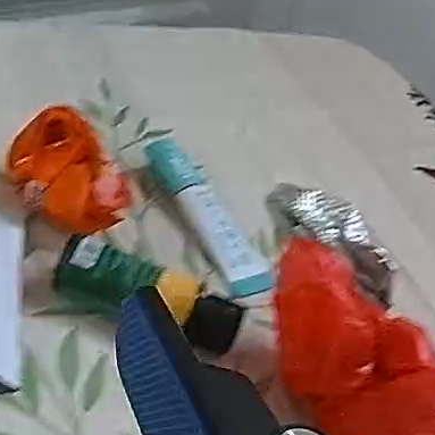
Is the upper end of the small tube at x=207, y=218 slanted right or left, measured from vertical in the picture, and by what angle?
34° left
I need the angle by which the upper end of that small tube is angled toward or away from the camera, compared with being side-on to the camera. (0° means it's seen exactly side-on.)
26° away from the camera
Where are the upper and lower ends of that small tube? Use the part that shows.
x=153, y=141 and x=259, y=295
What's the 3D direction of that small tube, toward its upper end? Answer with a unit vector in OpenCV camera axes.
[-0.53, -0.73, 0.43]
